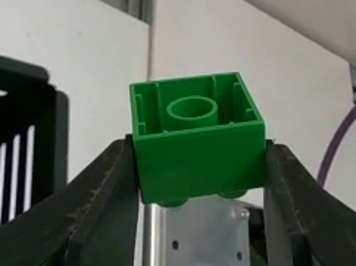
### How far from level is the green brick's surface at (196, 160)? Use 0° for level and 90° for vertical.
64°

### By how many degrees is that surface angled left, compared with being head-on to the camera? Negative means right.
-4

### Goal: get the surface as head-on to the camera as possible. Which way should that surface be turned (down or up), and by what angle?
turn it up by 36°

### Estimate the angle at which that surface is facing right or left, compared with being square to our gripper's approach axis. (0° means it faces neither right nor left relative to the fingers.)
right by 6°

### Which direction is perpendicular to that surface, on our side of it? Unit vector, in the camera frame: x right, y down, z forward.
[0.02, 0.54, -0.84]

